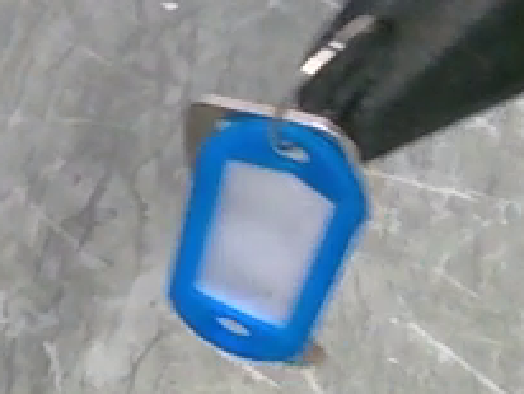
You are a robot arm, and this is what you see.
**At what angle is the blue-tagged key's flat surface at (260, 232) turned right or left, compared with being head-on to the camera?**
17° left.

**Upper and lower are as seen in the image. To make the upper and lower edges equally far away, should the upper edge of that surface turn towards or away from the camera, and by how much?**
Turn it 28° away from the camera.

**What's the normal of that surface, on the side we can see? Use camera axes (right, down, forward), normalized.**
[-0.26, 0.43, -0.86]

